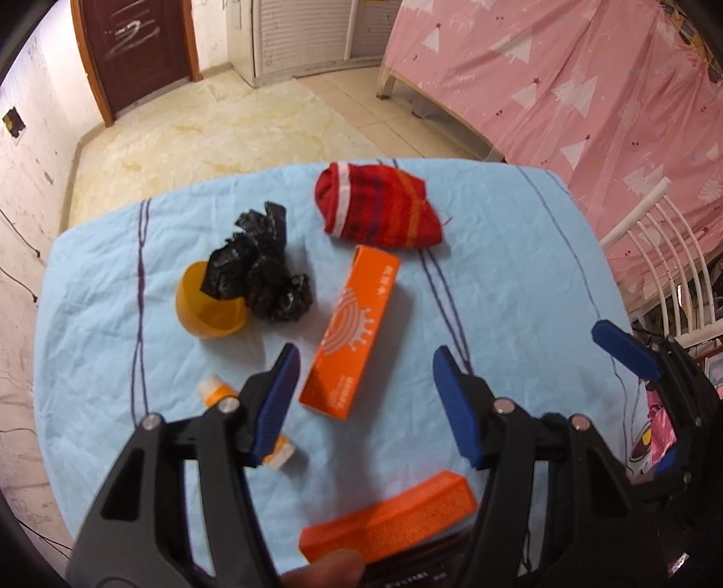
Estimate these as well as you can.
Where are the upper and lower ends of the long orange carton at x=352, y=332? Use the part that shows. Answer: x=382, y=251 and x=321, y=412
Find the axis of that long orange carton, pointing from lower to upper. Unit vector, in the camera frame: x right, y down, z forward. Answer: [0.33, -0.85, 0.40]
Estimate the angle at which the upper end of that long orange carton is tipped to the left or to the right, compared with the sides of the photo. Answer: 21° right
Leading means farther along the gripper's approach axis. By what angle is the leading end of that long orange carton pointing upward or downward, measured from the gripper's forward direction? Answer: 48° up
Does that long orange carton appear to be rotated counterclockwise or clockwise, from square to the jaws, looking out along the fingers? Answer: CW
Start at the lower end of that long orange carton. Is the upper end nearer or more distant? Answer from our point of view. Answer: more distant
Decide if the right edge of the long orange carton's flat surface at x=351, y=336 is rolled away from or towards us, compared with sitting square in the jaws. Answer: away
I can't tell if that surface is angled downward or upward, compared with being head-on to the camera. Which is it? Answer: up
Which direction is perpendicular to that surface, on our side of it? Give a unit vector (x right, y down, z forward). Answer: [0.15, -0.37, -0.92]
